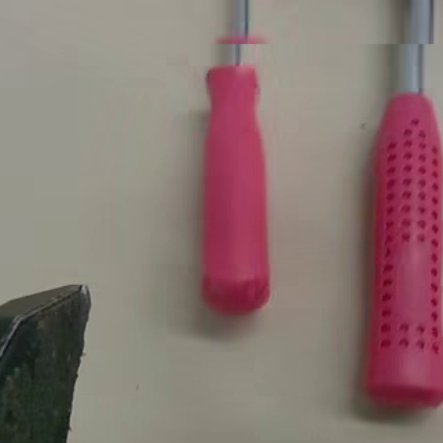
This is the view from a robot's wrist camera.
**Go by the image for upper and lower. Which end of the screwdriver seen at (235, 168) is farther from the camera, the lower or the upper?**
The upper end.

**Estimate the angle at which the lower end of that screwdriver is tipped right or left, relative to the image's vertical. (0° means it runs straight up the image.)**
1° left.

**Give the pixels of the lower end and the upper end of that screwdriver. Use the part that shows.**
(233, 314) and (238, 0)

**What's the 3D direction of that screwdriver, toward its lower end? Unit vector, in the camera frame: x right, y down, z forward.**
[-0.03, 0.84, -0.54]

